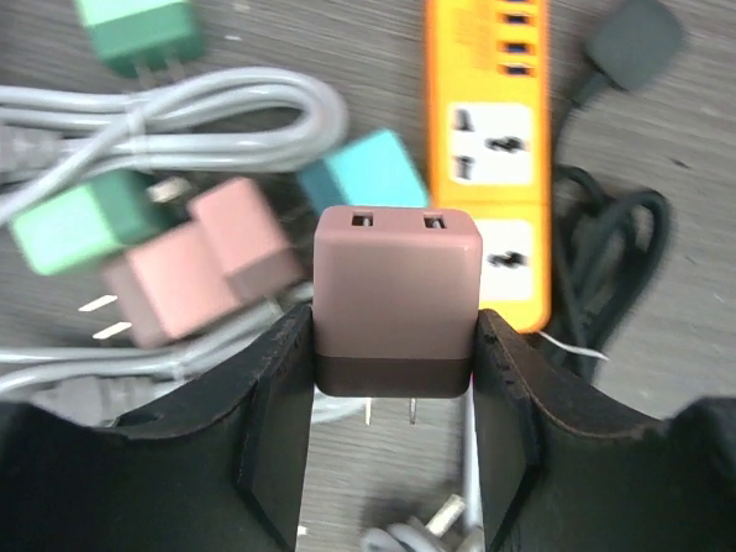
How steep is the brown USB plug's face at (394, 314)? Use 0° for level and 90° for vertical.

18 degrees

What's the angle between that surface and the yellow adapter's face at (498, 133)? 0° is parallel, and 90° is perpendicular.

18 degrees

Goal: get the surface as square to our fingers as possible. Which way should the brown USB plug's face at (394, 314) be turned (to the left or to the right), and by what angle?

turn it left by 2 degrees

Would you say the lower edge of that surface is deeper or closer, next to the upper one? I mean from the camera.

deeper

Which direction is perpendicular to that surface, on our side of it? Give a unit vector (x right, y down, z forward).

(-0.02, 0.35, -0.94)

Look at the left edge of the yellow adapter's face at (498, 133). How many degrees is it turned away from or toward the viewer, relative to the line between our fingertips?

toward by 7 degrees

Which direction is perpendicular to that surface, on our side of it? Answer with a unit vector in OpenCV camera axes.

(0.06, 0.05, -1.00)

